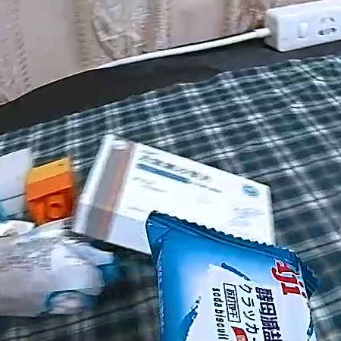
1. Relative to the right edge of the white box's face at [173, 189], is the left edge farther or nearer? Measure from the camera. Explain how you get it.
Normal (right, down, forward): x=0.32, y=-0.76, z=-0.57
Result: nearer
